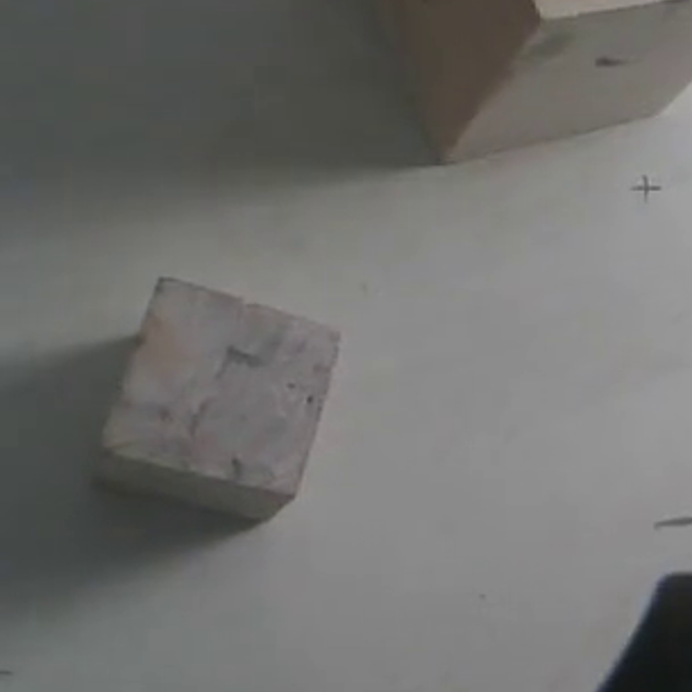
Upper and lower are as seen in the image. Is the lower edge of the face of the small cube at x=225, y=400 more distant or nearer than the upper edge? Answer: nearer
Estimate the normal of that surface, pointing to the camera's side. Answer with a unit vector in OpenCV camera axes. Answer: (0.20, -0.28, -0.94)
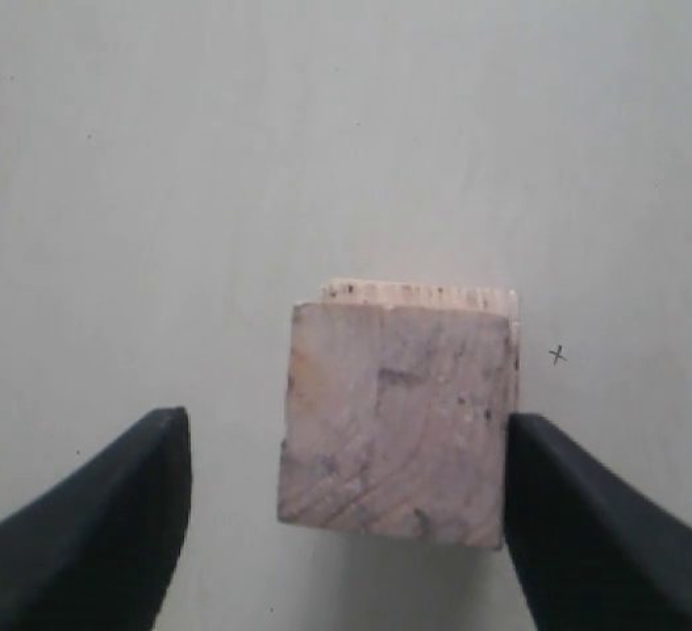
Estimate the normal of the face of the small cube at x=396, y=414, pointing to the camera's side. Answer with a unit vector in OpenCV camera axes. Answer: (-0.19, -0.12, -0.97)
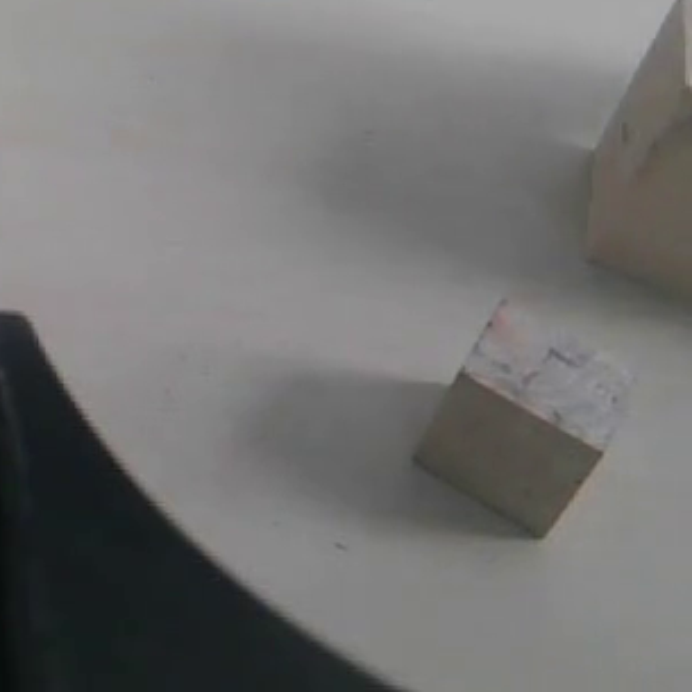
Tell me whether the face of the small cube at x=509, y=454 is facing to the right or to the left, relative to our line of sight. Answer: to the left
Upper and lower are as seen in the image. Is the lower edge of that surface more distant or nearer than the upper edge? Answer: more distant
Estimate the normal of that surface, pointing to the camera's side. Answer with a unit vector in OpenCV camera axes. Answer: (-0.41, 0.55, -0.73)
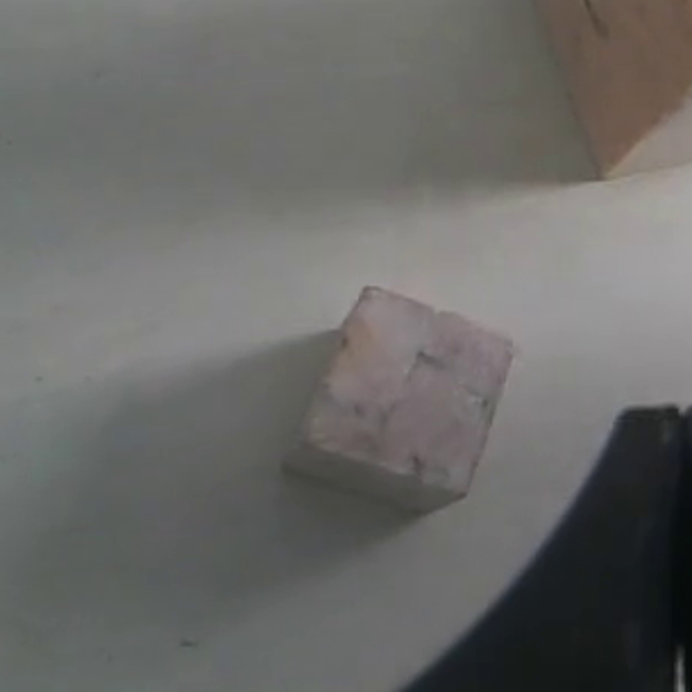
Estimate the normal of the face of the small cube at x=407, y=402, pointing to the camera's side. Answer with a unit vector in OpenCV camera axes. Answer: (0.15, -0.24, -0.96)
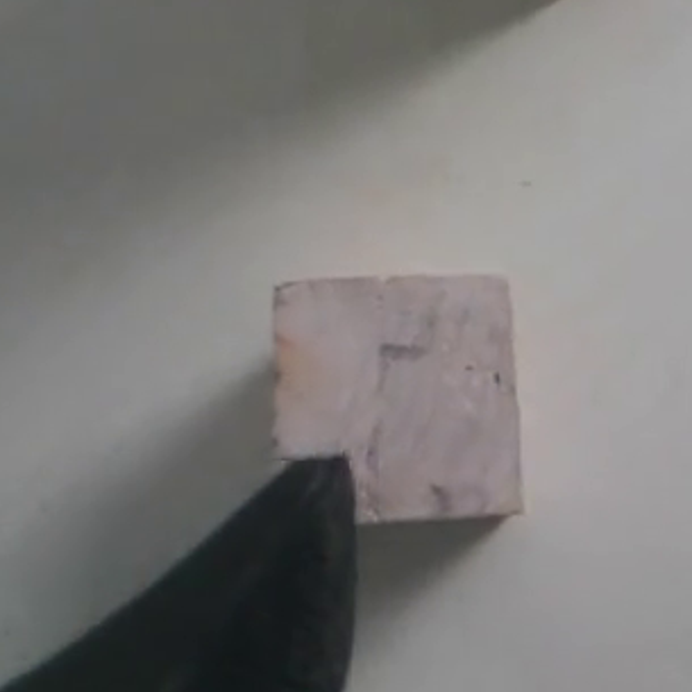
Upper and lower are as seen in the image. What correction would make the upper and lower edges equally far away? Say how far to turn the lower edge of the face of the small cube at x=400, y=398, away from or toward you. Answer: turn it 8 deg away from me
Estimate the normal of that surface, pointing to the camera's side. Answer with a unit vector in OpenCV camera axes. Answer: (-0.10, -0.18, -0.98)
